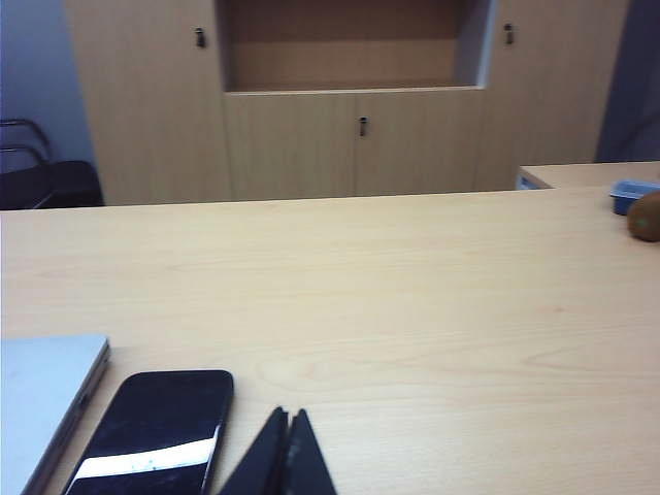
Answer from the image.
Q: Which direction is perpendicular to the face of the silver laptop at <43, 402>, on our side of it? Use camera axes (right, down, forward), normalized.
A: x=-0.01, y=-0.90, z=-0.43
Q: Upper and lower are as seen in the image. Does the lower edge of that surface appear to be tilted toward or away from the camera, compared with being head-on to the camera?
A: toward the camera
